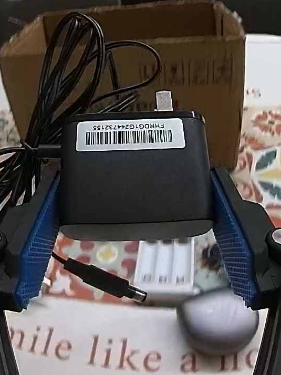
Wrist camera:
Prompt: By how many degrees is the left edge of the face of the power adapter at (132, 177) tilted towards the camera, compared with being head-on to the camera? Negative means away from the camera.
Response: -2

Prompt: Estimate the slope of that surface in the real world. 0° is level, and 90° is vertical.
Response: 30°

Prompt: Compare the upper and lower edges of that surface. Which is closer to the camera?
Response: The lower edge

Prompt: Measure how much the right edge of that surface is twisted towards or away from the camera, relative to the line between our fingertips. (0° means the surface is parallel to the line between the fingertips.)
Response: Towards the camera by 2°

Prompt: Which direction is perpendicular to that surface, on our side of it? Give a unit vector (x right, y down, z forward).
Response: (-0.01, -0.26, -0.97)

